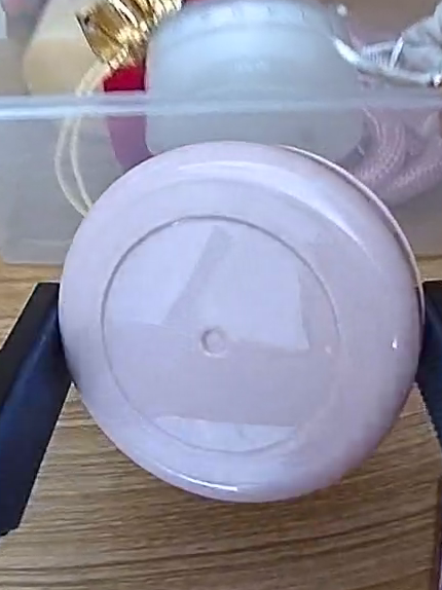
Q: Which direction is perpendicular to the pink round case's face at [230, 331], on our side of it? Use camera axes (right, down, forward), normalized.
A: (-0.28, 0.21, -0.94)
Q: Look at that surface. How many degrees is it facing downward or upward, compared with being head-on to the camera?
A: Downward by 16°
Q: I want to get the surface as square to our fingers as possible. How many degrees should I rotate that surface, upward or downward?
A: Turn it downward by 18°
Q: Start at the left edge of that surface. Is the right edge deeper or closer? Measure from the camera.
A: Closer
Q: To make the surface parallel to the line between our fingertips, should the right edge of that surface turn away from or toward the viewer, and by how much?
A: Turn it away from the viewer by 15°
